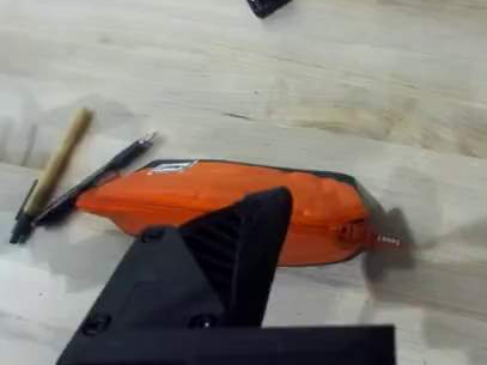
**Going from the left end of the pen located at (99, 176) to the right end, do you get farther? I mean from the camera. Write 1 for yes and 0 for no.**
0

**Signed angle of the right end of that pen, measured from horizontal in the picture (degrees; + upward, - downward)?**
37

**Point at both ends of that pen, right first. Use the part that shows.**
(156, 132) and (34, 226)

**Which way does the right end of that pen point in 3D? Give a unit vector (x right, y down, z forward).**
x=0.75, y=-0.60, z=-0.29

